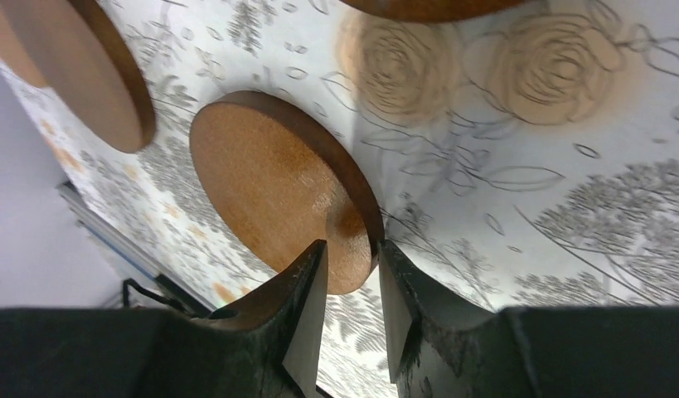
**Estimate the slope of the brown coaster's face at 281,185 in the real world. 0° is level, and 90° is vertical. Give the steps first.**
Normal (right, down, forward): x=-0.57, y=0.55, z=-0.61
Up: x=-0.56, y=0.57, z=-0.60
Result: 1 degree

